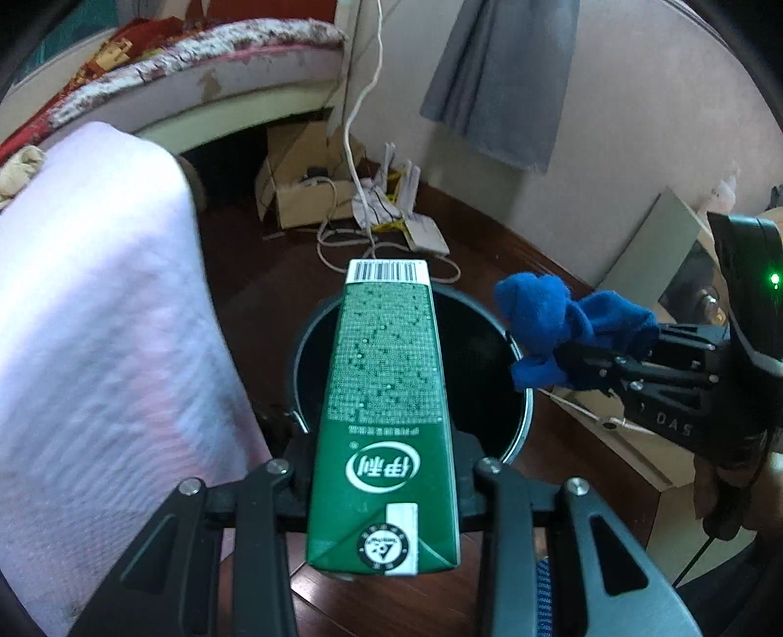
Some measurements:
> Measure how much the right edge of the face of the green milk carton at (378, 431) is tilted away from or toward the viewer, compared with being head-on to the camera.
2 degrees toward
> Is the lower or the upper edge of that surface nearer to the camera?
Lower
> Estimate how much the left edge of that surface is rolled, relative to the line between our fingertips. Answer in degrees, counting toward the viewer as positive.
-2
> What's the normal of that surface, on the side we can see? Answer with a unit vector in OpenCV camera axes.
[0.01, -0.73, -0.68]
